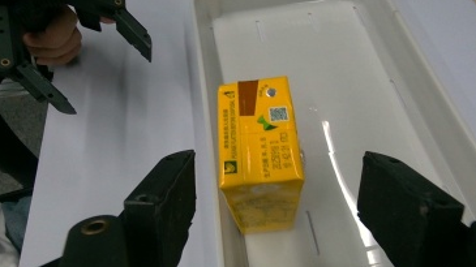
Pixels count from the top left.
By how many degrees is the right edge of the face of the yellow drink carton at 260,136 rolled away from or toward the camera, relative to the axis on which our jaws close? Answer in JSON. {"direction": "toward", "degrees": 4}
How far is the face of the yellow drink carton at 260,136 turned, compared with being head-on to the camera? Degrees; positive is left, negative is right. 2
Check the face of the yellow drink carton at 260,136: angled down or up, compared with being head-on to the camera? Up
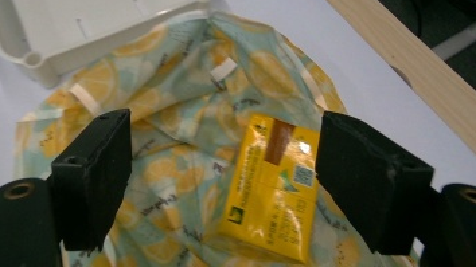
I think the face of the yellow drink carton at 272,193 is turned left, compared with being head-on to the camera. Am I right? No
